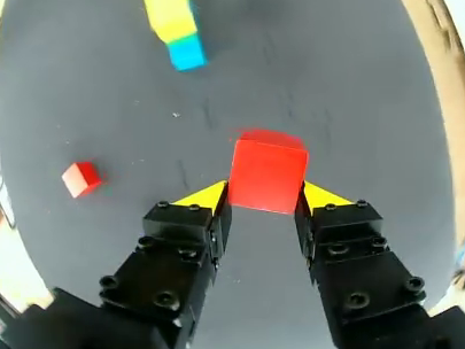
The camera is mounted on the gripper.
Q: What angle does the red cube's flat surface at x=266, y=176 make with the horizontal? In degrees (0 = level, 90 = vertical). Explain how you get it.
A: Normal (right, down, forward): x=-0.15, y=0.26, z=-0.95
Up: x=-0.04, y=0.18, z=-0.98
Result: 8 degrees
